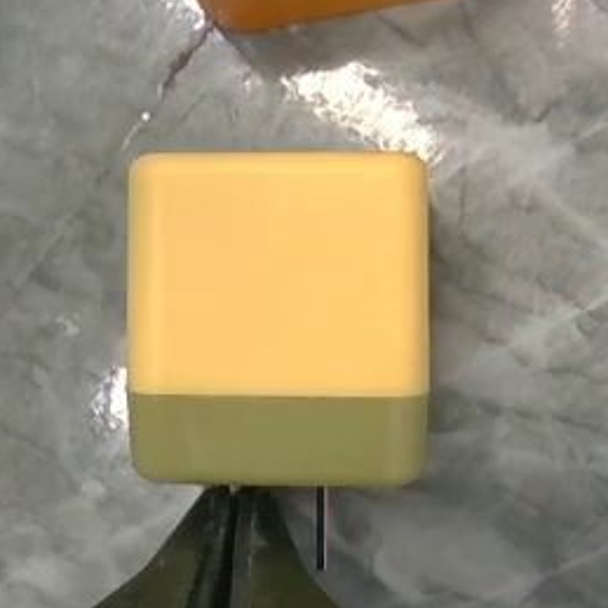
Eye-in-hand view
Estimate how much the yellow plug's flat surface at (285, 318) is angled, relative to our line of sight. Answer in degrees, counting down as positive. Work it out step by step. Normal (right, down, forward): x=-0.03, y=-0.01, z=-1.00
Result: 1
